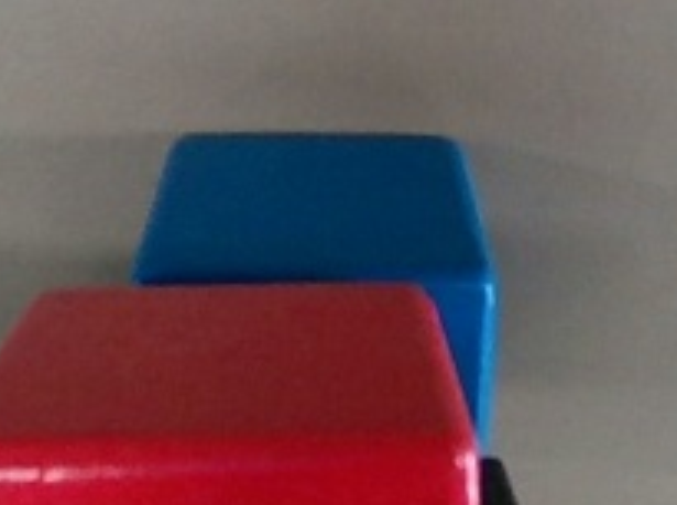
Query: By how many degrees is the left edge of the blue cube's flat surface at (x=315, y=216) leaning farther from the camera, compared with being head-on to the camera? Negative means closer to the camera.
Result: -2
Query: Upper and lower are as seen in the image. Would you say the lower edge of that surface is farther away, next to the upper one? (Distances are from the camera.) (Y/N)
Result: N
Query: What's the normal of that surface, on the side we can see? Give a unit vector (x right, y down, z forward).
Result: x=0.02, y=-0.88, z=-0.47
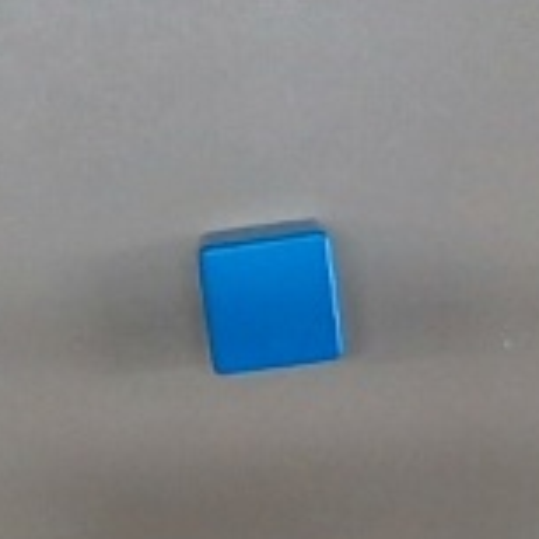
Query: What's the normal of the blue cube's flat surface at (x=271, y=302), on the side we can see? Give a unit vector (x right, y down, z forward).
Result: x=0.03, y=0.14, z=-0.99
